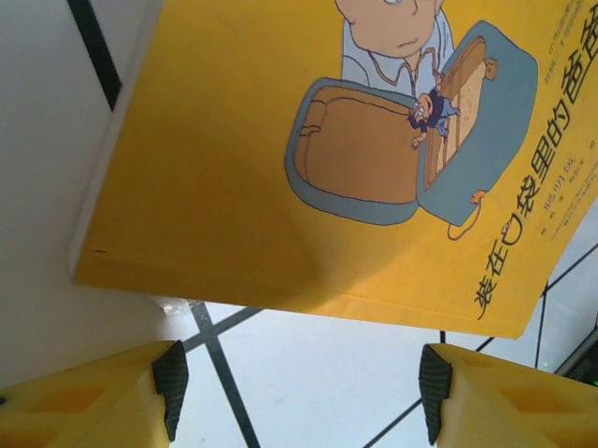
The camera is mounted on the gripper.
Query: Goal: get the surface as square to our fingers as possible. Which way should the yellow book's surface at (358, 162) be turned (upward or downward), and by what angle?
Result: Turn it 5° down.
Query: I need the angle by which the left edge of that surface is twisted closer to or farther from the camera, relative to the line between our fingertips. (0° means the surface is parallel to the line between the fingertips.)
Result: 30° closer.
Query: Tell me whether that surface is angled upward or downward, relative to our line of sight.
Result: Down.
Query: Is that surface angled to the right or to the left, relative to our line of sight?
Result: Right.
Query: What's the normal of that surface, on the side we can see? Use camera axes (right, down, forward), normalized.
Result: x=0.50, y=0.31, z=-0.81
